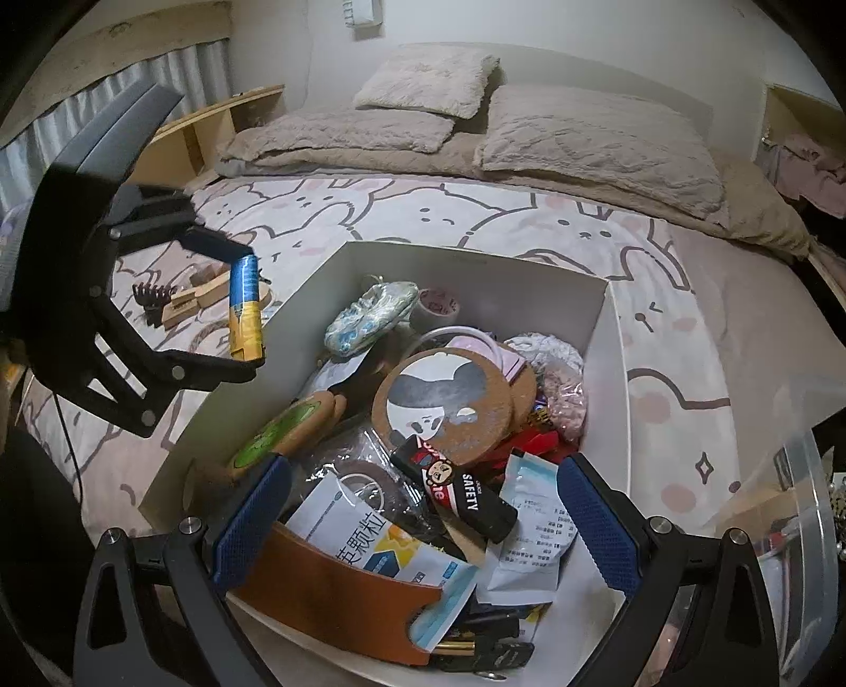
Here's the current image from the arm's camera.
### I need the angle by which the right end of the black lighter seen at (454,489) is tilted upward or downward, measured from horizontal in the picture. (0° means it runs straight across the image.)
Down by 39 degrees

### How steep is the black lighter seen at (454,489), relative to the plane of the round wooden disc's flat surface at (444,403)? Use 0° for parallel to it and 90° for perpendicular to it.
13 degrees

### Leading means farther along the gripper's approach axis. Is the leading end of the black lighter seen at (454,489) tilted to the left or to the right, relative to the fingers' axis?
Left

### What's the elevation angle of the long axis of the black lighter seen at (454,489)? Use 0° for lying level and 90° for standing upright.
6 degrees

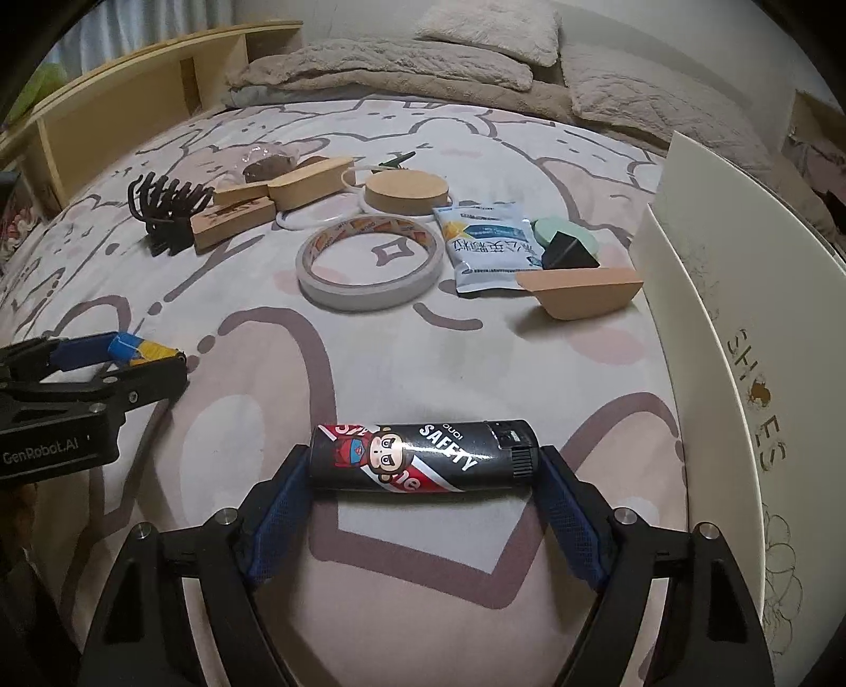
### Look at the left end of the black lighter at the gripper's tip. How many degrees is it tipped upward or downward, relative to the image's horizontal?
Down by 2 degrees

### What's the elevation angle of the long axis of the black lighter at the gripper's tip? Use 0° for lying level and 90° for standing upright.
0 degrees

